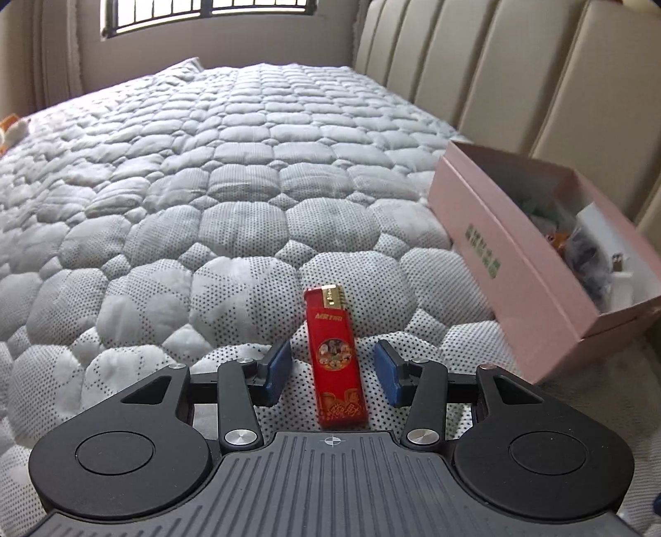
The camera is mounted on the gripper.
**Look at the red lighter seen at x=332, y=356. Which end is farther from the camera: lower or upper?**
upper

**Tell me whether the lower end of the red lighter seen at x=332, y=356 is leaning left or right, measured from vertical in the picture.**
right

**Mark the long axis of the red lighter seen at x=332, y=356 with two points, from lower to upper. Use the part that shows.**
x=342, y=426 and x=322, y=286

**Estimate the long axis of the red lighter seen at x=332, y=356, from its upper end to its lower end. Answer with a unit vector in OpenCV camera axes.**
x=0.12, y=0.73, z=-0.67

